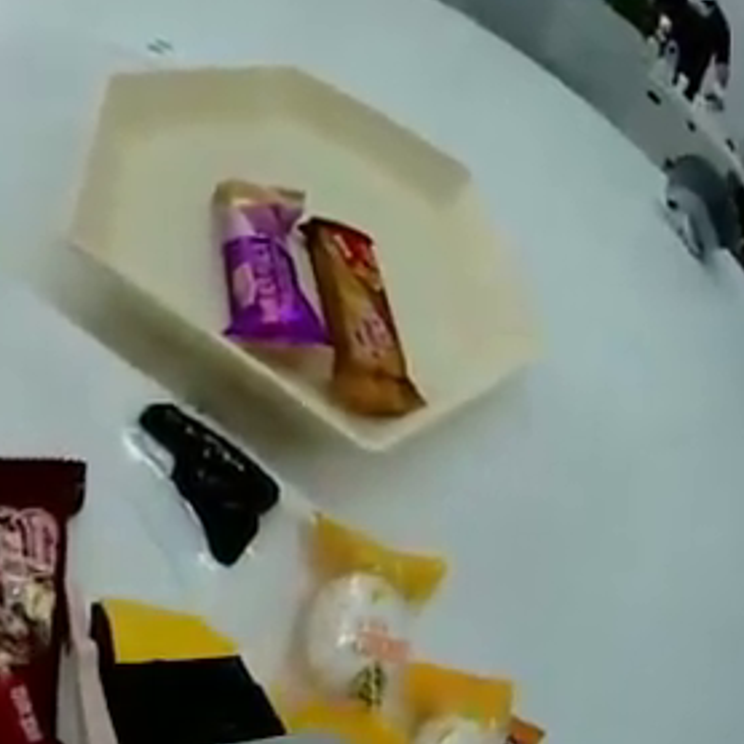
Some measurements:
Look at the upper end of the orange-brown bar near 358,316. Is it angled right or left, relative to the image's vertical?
left
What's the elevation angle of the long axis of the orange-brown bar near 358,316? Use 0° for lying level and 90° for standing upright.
3 degrees
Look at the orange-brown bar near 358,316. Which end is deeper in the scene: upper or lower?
upper
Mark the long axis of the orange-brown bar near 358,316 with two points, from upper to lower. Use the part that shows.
328,212 and 379,422
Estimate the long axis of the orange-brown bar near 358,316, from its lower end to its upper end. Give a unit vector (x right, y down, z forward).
[-0.20, -0.87, 0.46]
